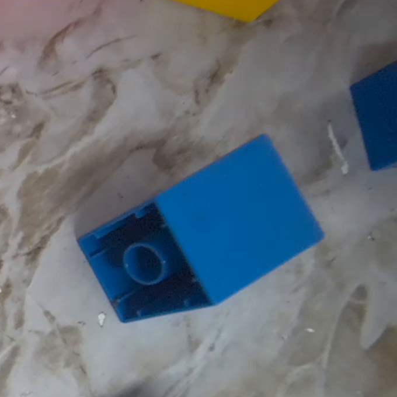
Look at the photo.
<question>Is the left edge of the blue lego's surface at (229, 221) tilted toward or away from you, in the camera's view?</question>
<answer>toward me</answer>
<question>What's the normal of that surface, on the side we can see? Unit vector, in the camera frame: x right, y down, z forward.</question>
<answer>x=0.68, y=-0.32, z=-0.65</answer>
